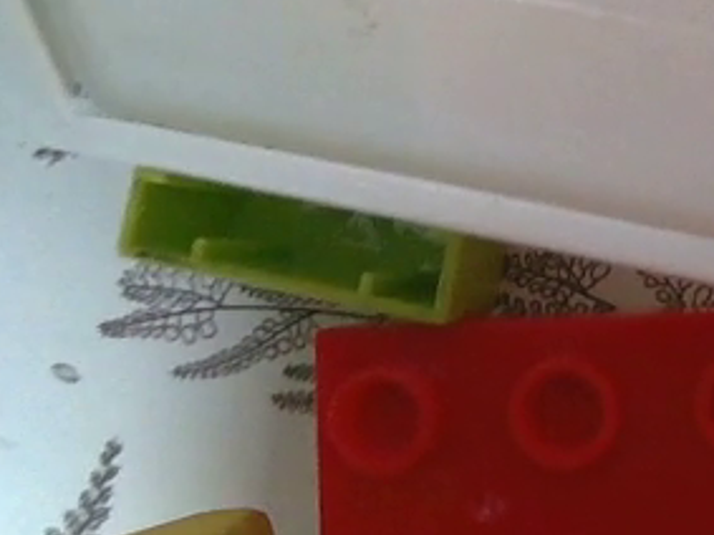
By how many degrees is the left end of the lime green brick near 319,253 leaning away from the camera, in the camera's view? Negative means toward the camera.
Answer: 22
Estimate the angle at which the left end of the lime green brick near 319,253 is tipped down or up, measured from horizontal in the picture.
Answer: Up by 12°
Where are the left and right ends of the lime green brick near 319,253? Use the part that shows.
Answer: 123,210 and 497,292
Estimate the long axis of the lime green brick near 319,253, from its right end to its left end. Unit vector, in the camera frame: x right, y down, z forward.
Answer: (-0.92, -0.22, 0.32)
